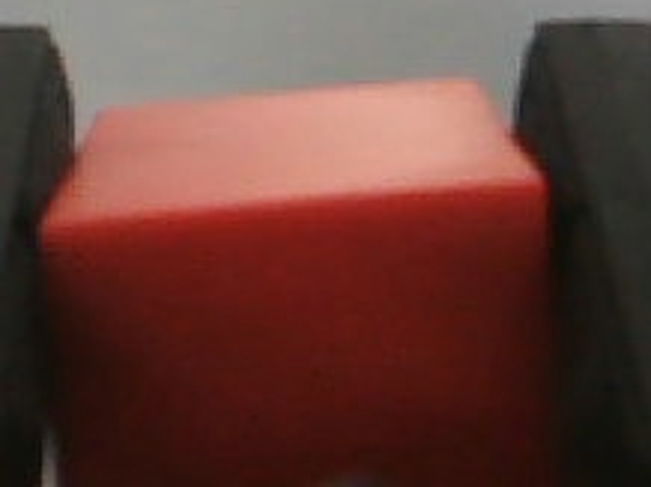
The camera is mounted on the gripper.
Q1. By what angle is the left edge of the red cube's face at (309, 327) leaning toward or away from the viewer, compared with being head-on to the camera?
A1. toward the viewer by 1°

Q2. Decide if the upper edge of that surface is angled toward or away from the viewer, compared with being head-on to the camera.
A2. toward the viewer

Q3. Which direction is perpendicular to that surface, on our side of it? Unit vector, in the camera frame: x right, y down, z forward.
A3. (0.03, 0.47, -0.88)

